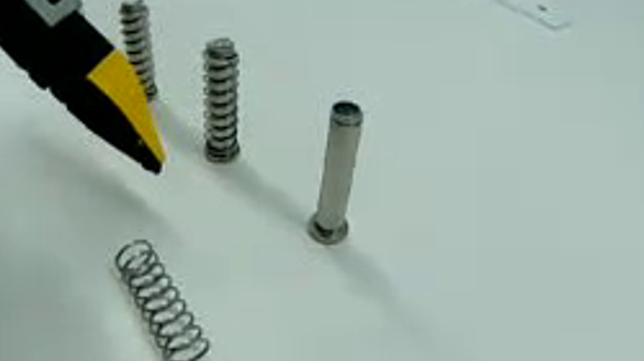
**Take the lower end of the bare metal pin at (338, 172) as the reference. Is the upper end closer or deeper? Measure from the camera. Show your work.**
Ends: upper (349, 101); lower (325, 244)
Axis, lower to upper (right, down, forward): (0.12, -0.76, -0.64)
Result: closer

